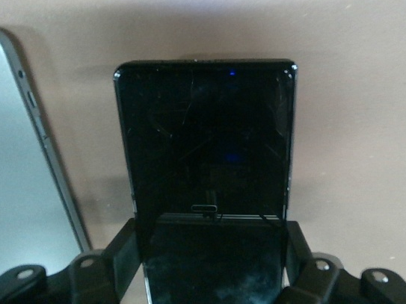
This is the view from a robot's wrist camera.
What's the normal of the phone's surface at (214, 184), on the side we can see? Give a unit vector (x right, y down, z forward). (-0.13, 0.39, -0.91)
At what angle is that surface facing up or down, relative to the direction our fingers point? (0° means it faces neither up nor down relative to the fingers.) 11° down.
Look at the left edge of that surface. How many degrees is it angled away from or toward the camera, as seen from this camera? 6° away.
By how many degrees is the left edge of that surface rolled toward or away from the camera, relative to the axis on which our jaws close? 2° away.
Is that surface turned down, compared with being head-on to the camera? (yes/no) Yes.
